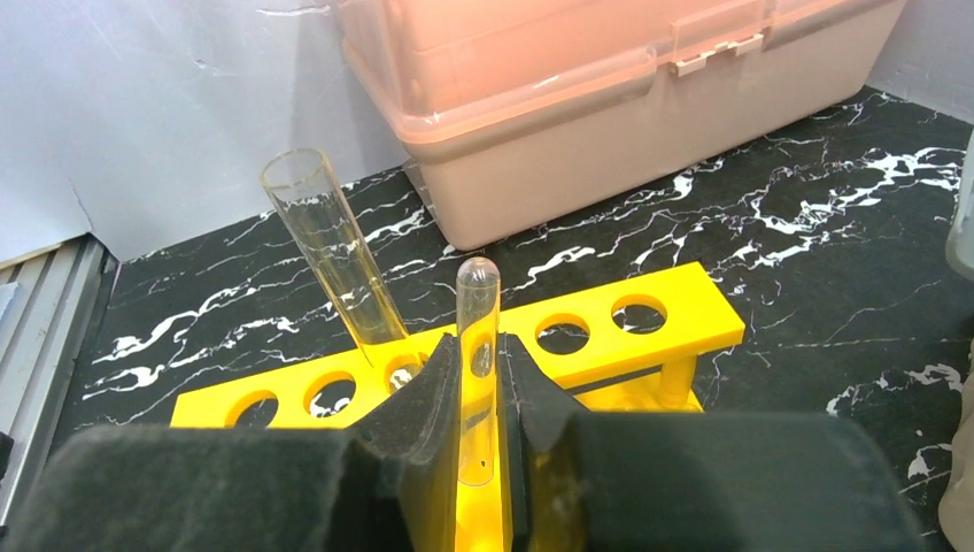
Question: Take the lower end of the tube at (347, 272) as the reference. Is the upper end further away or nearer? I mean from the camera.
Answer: Nearer.

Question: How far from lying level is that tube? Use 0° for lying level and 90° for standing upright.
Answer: 85 degrees.

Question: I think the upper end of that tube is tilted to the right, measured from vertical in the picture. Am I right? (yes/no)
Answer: No.

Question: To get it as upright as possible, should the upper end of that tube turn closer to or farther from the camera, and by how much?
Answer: Turn it 5 degrees farther from the camera.

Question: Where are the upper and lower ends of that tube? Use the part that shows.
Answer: (285, 152) and (405, 383)

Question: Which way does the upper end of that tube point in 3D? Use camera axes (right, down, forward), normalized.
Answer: [-0.13, -0.65, -0.75]

